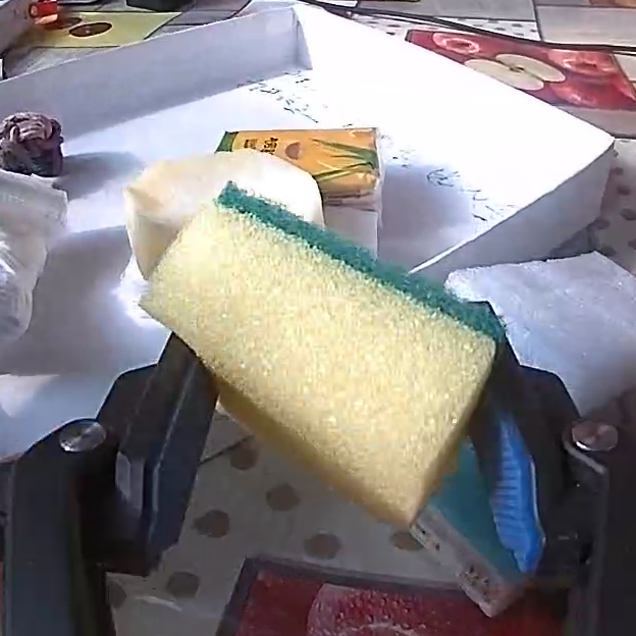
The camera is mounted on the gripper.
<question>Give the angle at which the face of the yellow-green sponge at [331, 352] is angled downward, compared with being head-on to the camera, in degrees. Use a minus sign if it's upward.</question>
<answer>-7</answer>
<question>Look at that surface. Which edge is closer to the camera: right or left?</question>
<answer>the right edge</answer>
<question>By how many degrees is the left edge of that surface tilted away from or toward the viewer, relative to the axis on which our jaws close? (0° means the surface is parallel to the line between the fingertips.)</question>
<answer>17 degrees away from the viewer</answer>
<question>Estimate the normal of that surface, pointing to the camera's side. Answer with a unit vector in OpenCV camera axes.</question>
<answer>[-0.31, -0.16, -0.93]</answer>
